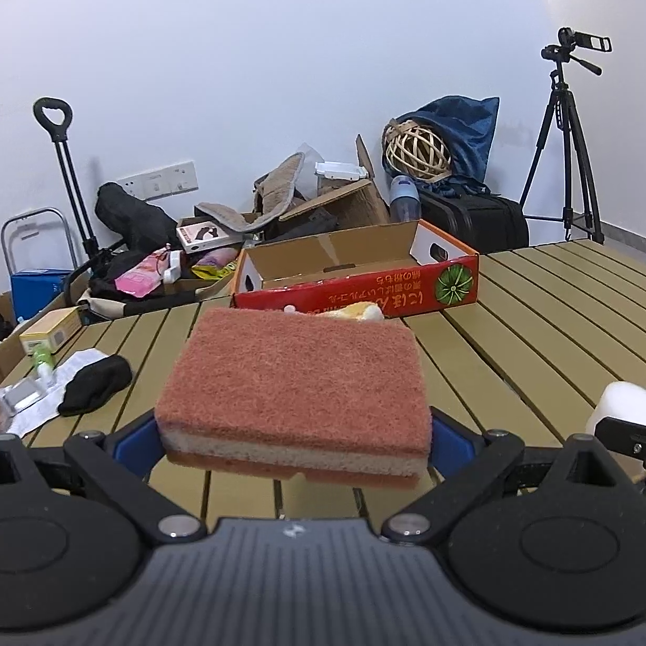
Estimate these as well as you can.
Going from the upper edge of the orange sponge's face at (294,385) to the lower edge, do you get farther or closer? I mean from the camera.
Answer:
closer
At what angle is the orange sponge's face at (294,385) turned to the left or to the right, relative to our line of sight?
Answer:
right by 1 deg
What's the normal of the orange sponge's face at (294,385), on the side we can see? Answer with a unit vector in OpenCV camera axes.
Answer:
x=0.06, y=-0.79, z=-0.61
